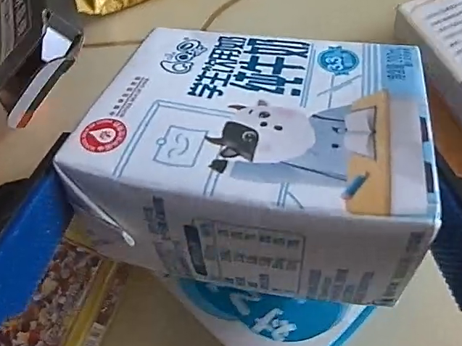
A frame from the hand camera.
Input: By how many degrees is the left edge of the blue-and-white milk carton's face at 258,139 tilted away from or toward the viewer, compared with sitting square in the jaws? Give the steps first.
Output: Normal (right, down, forward): (-0.07, -0.64, -0.77)
Line between the fingertips: (1.00, 0.01, -0.02)
Result: away from the viewer by 3 deg
